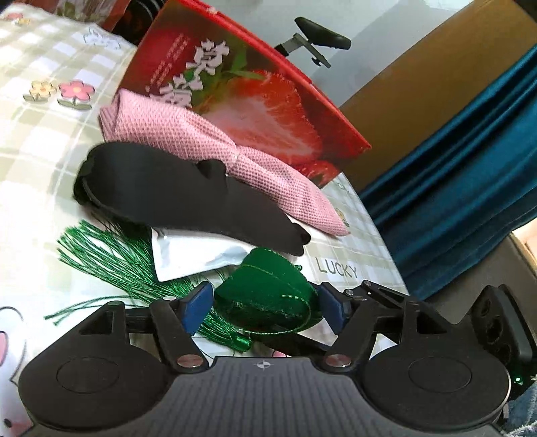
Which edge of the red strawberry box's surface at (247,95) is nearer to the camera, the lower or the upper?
Upper.
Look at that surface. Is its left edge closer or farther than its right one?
Closer.
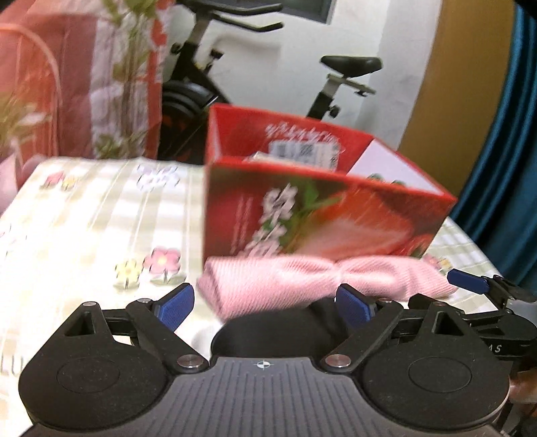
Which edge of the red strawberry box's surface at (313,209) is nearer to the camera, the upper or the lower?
Upper.
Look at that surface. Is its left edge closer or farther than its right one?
Closer.
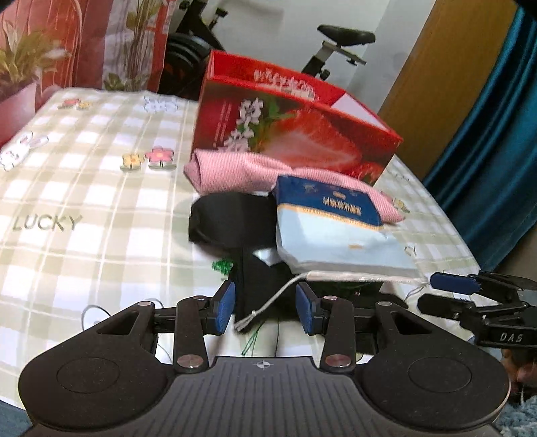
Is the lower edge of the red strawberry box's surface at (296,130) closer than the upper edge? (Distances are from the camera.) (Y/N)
N
